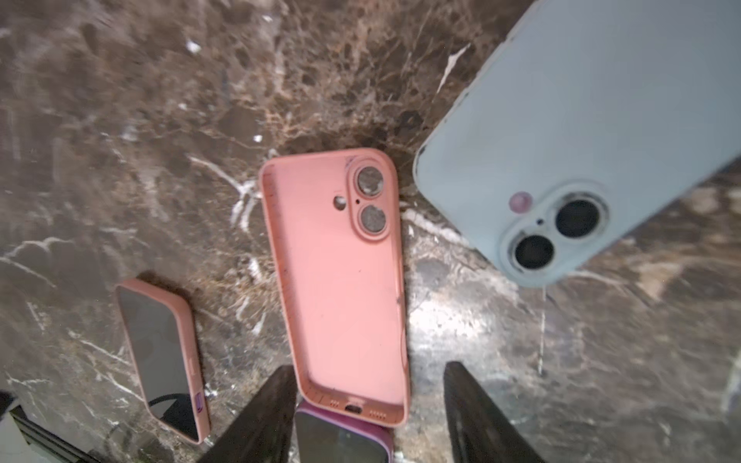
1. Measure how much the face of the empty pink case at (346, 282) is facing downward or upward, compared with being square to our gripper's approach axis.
Up by 8°.
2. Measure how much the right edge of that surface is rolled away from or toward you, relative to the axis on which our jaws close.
Toward by 20°.
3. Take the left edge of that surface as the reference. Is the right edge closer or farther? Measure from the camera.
Closer.
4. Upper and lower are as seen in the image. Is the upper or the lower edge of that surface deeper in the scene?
Lower.
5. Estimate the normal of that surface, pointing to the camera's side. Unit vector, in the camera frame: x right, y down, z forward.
(-0.33, 0.31, -0.89)
